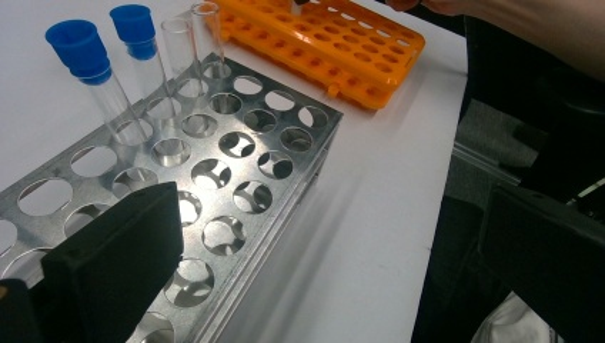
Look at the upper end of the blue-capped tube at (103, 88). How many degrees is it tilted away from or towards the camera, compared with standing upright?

Towards by 8 degrees.

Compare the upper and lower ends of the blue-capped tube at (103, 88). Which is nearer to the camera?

Upper.

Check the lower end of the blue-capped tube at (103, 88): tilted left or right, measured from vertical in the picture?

Right.

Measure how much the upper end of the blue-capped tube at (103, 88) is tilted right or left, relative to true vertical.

Left by 7 degrees.

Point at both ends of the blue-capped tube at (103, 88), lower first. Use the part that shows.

(136, 144) and (65, 21)

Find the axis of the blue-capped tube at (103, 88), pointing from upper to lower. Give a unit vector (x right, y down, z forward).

[-0.17, 0.45, 0.88]

